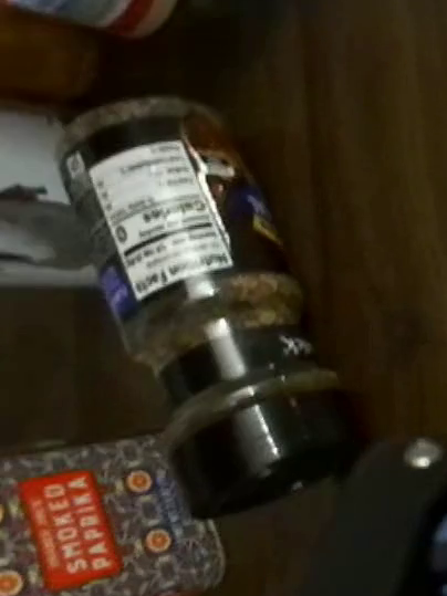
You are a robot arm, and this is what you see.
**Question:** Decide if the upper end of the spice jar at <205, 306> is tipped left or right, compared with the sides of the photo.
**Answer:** left

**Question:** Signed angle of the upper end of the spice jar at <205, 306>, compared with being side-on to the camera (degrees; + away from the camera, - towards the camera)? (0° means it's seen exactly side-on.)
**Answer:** 22

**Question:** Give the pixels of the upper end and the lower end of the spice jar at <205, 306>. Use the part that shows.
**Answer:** <120, 102> and <284, 494>

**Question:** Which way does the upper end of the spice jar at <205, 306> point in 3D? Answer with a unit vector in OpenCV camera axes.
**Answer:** x=-0.32, y=-0.88, z=0.35

